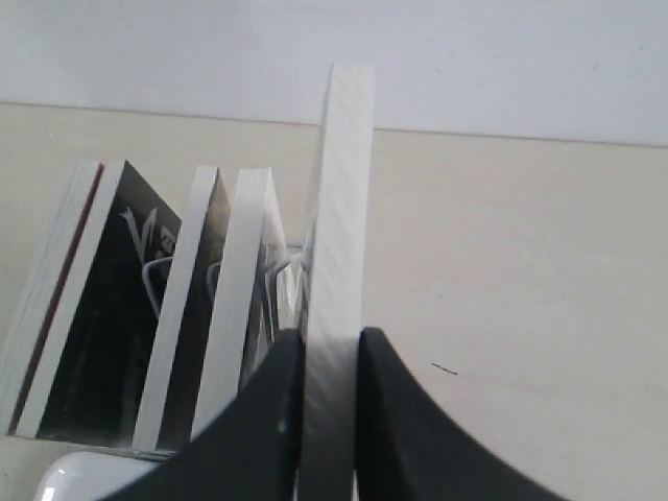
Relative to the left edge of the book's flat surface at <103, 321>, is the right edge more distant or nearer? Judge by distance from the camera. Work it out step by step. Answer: Normal (right, down, forward): [0.98, 0.06, -0.18]
Result: More distant.
